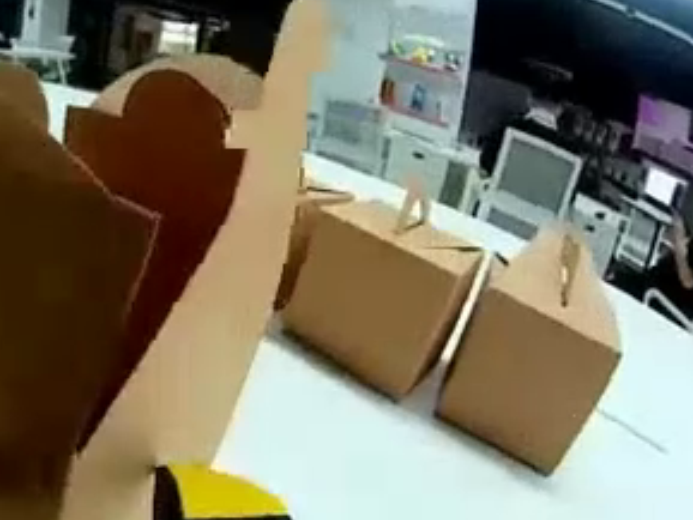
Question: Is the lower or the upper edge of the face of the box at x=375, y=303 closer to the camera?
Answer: The upper edge

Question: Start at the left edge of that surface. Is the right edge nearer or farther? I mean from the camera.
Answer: Nearer

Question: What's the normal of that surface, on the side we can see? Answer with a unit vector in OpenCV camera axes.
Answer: x=-0.43, y=0.15, z=-0.89

